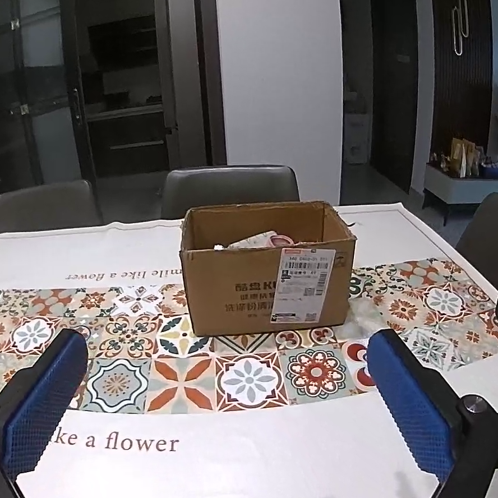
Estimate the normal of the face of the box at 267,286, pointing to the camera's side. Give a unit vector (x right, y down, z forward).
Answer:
x=0.08, y=0.50, z=-0.86
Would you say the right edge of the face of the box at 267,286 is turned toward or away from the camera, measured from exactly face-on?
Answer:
Away
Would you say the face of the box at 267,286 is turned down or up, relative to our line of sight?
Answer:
Down
